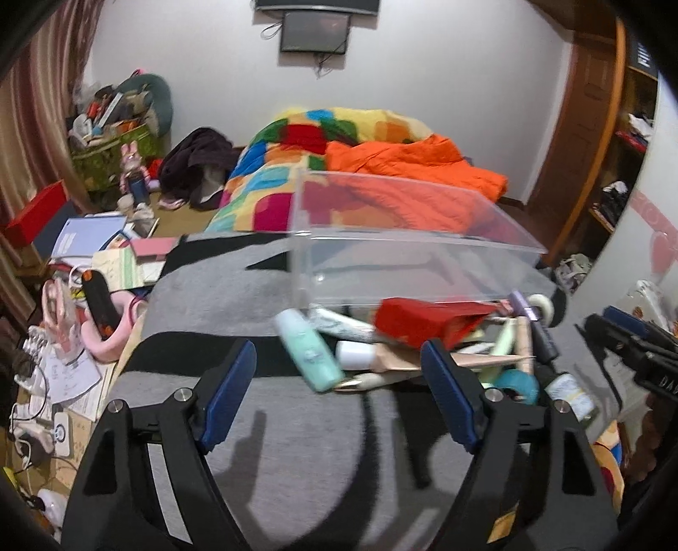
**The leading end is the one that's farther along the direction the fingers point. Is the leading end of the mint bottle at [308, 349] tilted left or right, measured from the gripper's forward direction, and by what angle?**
left by 35 deg

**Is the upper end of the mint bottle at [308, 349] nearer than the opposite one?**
no

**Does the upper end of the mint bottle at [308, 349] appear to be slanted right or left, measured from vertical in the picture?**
left

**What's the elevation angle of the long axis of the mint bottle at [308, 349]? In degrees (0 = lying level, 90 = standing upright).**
1 deg

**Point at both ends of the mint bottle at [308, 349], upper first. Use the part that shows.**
[284, 310] and [333, 388]

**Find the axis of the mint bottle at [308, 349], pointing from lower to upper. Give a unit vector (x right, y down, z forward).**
x=-0.53, y=-0.61, z=0.59

